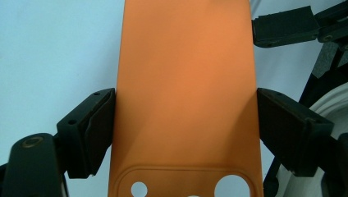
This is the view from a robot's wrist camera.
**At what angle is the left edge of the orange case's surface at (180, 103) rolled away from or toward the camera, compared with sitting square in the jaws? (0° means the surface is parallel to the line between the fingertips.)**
0 deg

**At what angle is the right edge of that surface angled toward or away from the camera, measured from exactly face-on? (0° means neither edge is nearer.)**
Away by 2 deg

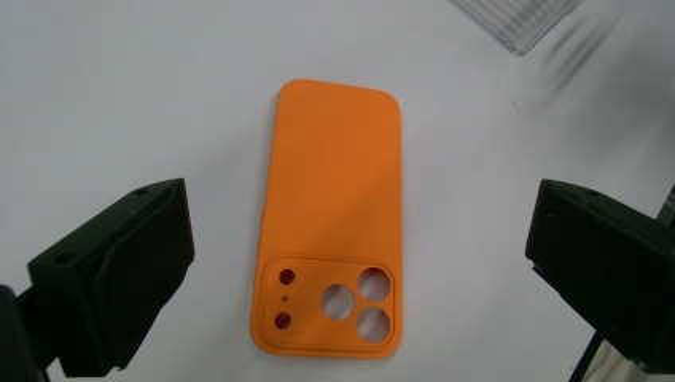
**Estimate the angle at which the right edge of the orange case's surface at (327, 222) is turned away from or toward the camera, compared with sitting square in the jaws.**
Away by 10 deg

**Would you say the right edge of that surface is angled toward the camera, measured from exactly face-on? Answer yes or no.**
No

